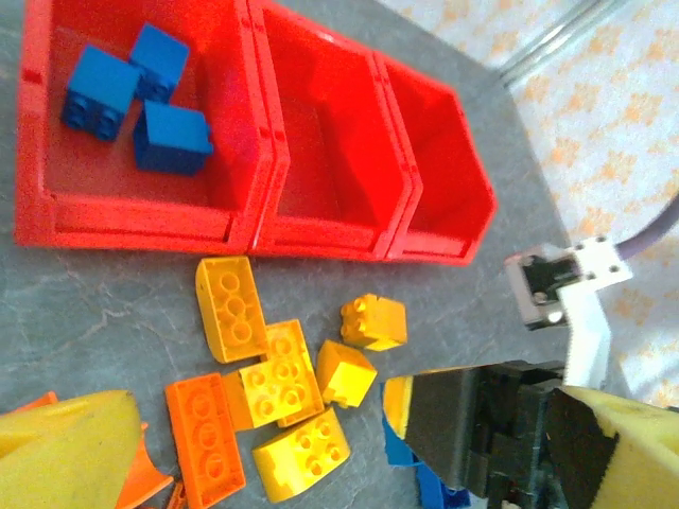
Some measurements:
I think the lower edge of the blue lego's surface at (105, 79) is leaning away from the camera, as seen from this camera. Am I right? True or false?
false
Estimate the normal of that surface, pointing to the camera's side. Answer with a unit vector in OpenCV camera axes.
(0.60, -0.34, -0.73)
